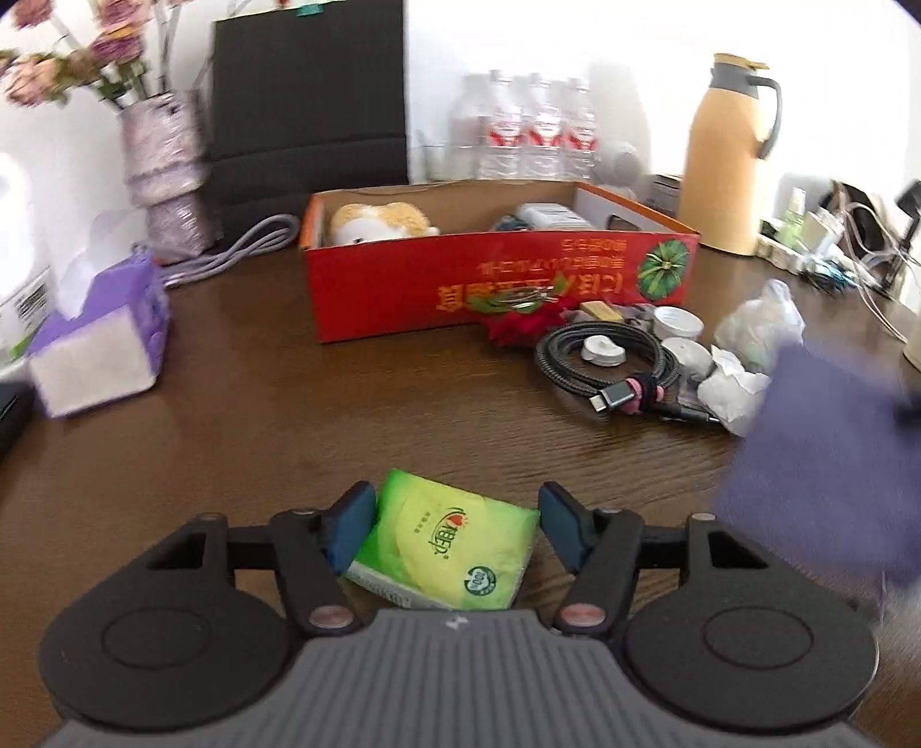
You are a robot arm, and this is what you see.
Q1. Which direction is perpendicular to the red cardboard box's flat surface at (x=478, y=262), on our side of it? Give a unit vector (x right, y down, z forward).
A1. (0.25, 0.60, -0.76)

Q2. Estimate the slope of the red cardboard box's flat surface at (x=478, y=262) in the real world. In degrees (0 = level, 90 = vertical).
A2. 87 degrees

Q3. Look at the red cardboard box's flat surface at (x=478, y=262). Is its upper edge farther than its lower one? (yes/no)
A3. No

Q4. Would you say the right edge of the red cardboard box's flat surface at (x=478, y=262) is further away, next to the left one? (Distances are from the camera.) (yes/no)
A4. Yes

